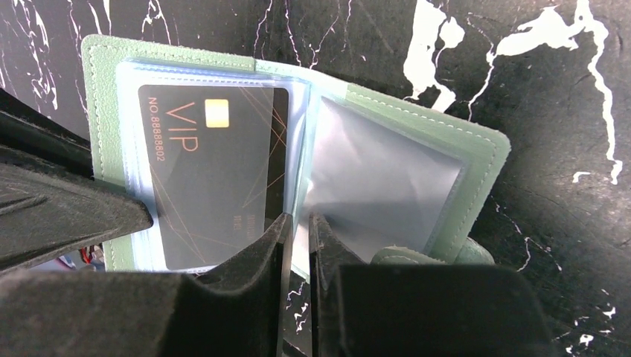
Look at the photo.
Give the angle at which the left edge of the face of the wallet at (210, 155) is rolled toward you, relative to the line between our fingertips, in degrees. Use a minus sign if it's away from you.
12
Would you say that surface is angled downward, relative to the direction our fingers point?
no
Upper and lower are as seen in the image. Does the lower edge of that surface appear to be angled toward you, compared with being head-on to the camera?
no
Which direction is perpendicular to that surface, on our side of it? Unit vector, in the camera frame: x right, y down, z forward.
[0.23, 0.43, -0.88]
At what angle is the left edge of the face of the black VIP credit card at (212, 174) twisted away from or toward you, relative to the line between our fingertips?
13° toward
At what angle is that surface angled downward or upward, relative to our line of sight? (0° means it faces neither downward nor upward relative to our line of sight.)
26° down
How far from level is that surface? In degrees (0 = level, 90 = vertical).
47°
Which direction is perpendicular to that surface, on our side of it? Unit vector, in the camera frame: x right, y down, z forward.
[0.24, 0.44, -0.87]
